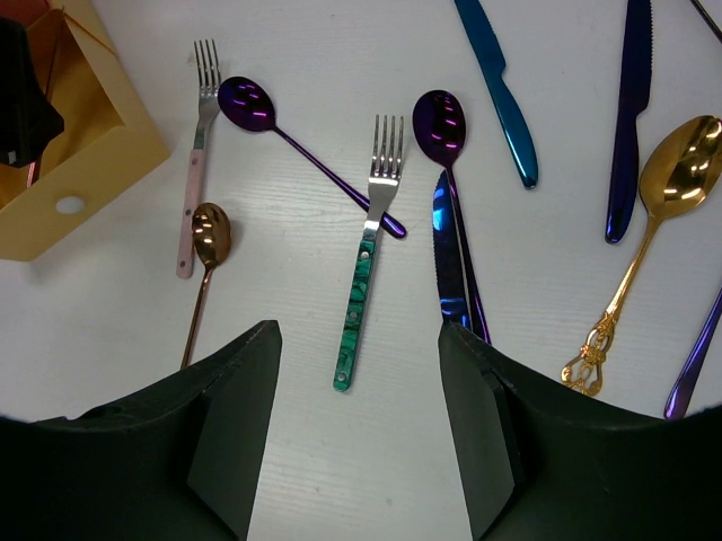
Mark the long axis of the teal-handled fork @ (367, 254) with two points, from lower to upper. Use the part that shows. (340, 391) and (396, 115)
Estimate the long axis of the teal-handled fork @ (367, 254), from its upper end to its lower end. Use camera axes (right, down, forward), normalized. (-0.20, 0.97, -0.16)
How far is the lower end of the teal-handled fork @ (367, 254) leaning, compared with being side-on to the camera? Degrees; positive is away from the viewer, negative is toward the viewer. -13
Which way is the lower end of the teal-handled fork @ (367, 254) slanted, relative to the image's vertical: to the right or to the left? Left
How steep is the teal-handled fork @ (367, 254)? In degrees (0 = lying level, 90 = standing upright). 3 degrees
